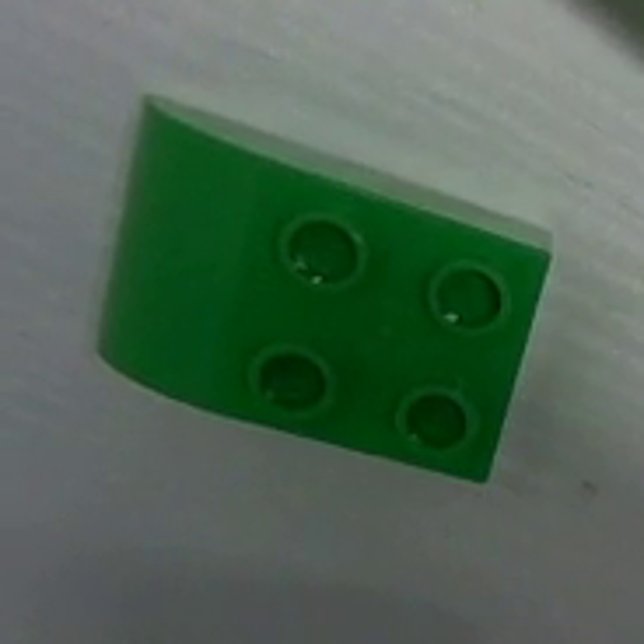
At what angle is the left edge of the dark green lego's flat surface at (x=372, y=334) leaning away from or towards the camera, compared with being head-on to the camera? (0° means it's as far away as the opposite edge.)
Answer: 4° away
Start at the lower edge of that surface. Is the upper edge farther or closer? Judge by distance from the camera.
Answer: Closer
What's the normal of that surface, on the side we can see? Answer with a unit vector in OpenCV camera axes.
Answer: (-0.10, 0.17, -0.98)
